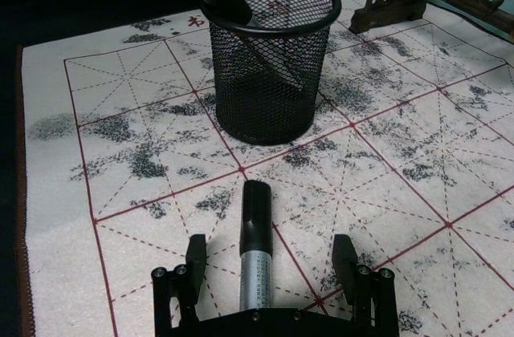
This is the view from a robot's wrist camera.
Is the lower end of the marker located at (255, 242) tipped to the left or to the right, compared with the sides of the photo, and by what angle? 2° left
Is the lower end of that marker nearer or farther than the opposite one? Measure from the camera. nearer
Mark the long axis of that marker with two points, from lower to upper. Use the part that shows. (253, 310) and (257, 180)
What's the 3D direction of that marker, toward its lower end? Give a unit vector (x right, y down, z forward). x=-0.03, y=0.83, z=-0.56
